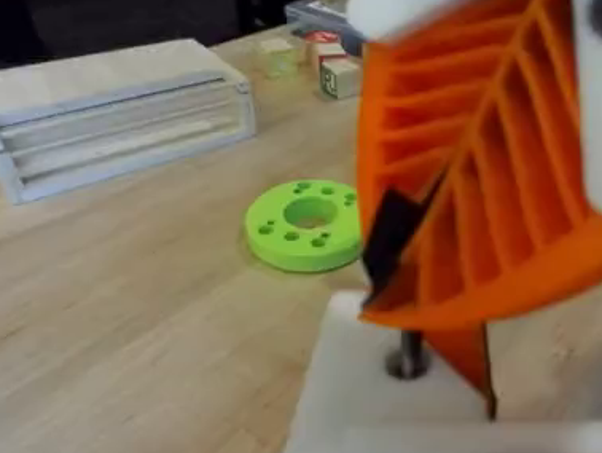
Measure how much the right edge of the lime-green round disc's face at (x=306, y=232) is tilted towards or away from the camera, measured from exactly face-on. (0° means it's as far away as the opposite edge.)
towards by 7 degrees

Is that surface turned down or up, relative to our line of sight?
up

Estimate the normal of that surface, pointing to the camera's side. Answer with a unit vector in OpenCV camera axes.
x=-0.08, y=-0.78, z=-0.62

